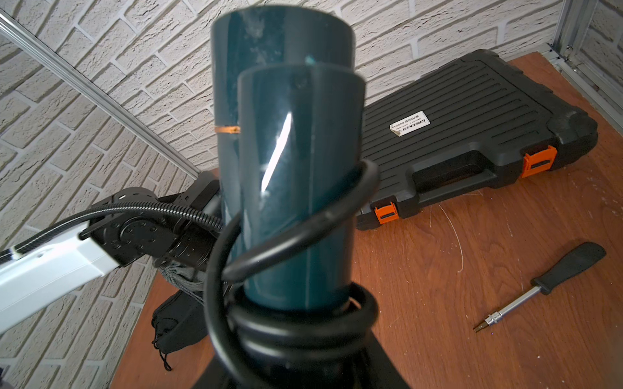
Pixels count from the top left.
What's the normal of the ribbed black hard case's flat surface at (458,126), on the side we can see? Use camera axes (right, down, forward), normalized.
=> (-0.47, -0.51, -0.72)
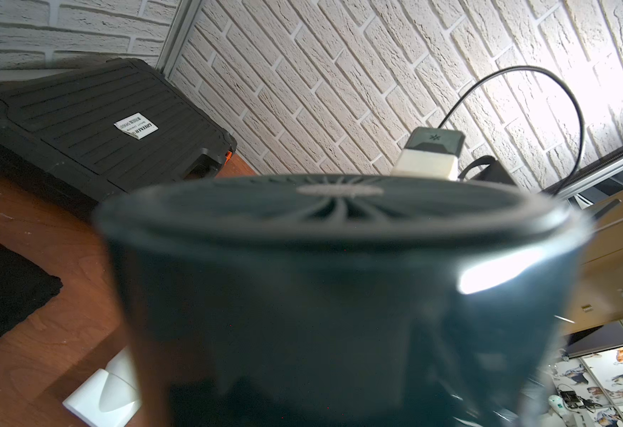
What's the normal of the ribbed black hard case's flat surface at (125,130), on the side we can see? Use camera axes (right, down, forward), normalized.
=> (0.66, -0.51, -0.55)
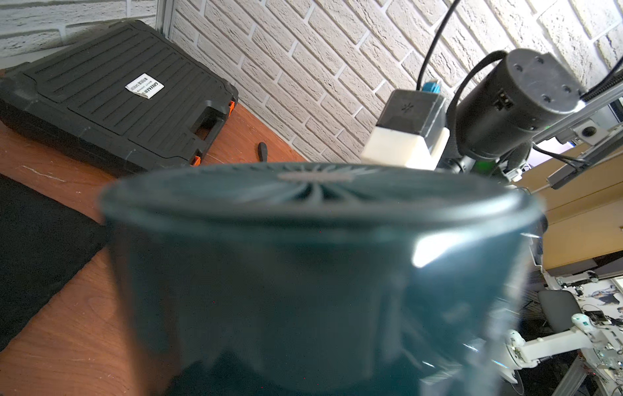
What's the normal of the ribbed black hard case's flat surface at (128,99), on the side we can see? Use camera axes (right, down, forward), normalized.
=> (0.58, -0.47, -0.67)
